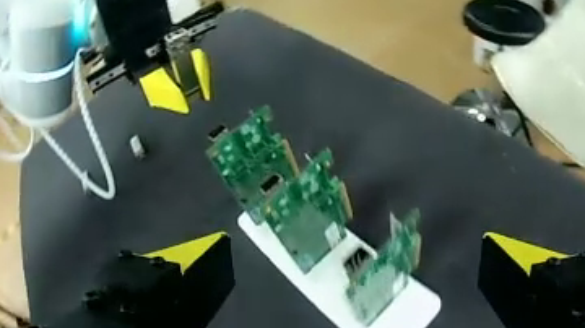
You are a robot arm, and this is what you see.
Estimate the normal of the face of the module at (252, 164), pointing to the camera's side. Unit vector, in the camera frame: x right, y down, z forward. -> [0.62, 0.48, -0.63]
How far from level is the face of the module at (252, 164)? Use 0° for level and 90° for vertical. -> 88°
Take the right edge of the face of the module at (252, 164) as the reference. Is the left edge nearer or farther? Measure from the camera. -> nearer
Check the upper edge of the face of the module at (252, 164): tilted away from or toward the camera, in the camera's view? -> toward
